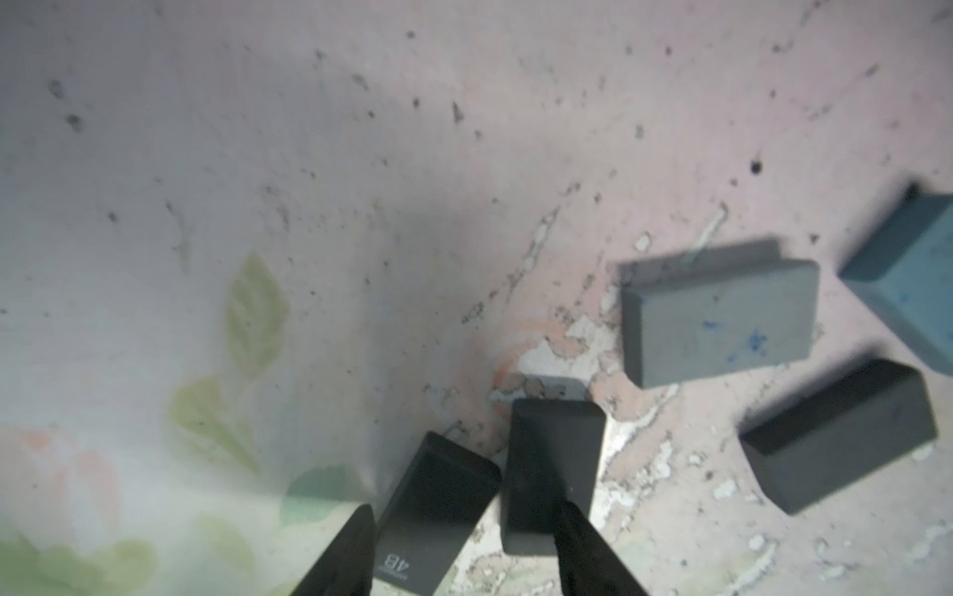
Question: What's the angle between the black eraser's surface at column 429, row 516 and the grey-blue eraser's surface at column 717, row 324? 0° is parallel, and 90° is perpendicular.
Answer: 1 deg.

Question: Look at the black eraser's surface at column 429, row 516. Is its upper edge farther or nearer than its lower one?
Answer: Nearer.

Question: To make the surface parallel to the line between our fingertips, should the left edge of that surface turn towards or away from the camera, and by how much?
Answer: Turn it away from the camera by 1 deg.

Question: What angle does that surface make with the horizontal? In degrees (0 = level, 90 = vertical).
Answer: 1 deg.

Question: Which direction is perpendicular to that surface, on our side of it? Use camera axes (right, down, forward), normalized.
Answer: (0.06, 0.21, -0.98)

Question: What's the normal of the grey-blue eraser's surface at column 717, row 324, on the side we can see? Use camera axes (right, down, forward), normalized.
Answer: (0.06, 0.20, -0.98)

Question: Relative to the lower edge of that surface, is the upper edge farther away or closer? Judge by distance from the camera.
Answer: Closer.

